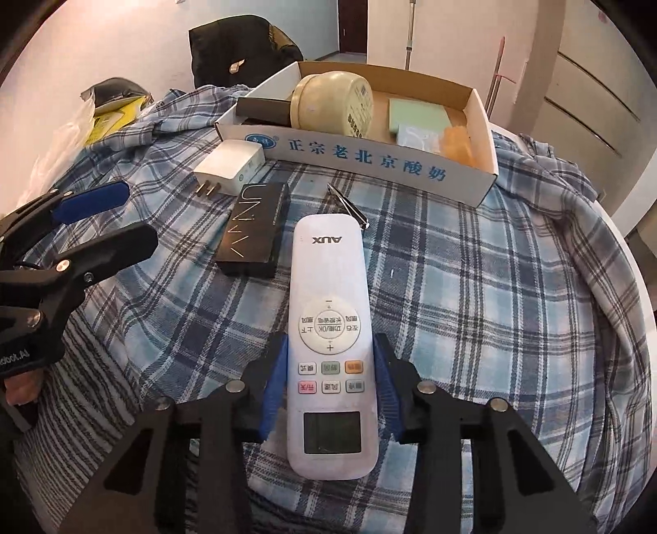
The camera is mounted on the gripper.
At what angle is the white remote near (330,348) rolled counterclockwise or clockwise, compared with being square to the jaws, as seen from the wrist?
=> 2° CCW.
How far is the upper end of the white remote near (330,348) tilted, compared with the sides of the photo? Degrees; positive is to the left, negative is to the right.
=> 1
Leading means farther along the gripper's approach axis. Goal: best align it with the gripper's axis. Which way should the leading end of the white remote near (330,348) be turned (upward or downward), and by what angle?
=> Turn it 46° down.
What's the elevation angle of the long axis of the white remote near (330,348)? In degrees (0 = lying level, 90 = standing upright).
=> 0°.
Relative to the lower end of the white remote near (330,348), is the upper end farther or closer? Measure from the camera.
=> Farther.
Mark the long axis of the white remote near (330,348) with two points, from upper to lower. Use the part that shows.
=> (327,214) and (333,480)
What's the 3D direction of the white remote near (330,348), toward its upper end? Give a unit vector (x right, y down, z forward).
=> (-0.02, -0.86, 0.51)
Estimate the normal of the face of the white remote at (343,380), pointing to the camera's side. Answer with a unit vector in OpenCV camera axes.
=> (-0.04, -0.51, -0.86)
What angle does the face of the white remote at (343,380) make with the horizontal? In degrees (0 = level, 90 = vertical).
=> 1°.
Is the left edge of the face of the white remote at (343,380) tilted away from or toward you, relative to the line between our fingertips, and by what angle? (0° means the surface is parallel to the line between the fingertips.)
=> 3° away.
